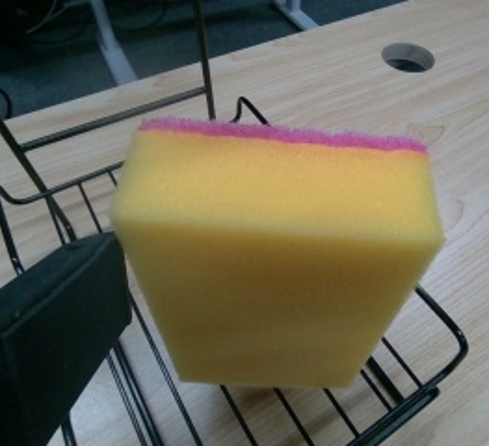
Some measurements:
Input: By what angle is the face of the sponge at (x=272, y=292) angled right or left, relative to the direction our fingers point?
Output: left by 4 deg
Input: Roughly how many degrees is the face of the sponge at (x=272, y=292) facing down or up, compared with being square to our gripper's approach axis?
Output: down by 33 deg
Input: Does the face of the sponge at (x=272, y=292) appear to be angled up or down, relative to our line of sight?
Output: down
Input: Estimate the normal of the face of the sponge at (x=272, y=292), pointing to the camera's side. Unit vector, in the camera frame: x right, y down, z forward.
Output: x=-0.12, y=0.77, z=-0.62
